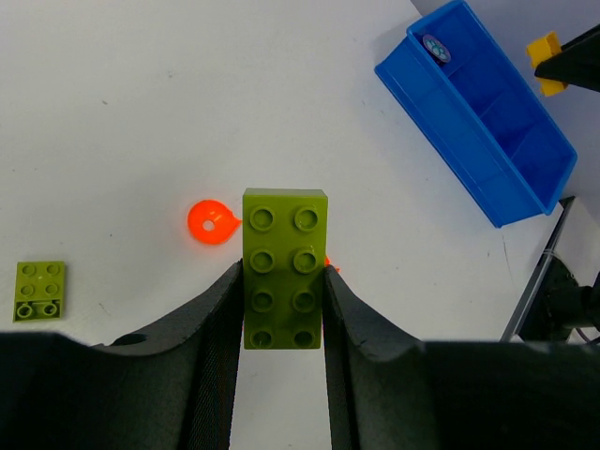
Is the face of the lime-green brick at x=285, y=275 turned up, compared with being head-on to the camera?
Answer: No.
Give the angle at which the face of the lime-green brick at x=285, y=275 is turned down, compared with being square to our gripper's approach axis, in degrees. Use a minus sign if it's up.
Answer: -40
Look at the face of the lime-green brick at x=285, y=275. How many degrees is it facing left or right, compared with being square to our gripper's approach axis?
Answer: Right by 4°.
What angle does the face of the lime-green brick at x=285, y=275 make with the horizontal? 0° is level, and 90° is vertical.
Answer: 37°.
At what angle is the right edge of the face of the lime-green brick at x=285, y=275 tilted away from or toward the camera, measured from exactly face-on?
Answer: 0°.
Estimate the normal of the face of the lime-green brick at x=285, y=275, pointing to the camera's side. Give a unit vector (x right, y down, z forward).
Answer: [0.05, 0.17, -0.98]
